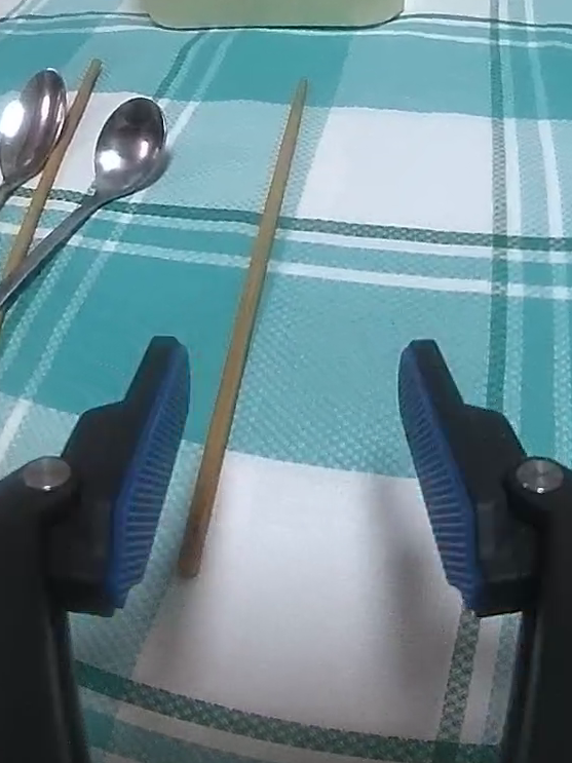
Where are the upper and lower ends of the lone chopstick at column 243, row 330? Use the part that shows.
column 302, row 80 and column 185, row 578
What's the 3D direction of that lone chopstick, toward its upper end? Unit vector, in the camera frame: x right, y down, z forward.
(0.15, -0.86, 0.49)
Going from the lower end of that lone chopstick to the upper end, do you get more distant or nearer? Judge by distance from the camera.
More distant.
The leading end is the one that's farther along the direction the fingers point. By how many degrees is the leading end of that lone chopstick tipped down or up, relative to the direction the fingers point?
Up by 28 degrees.
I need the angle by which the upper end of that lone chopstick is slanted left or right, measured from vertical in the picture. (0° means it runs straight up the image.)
Right by 13 degrees.
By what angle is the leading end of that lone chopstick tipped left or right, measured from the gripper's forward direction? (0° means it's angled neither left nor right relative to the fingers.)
Right by 9 degrees.
